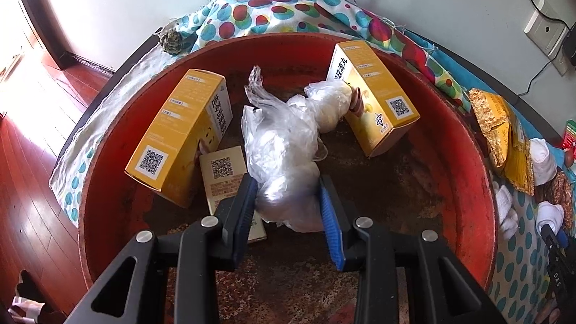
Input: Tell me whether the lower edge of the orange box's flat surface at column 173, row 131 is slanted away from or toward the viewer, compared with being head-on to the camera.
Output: toward the viewer
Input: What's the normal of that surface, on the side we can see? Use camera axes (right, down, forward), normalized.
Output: [0.08, -0.36, -0.93]
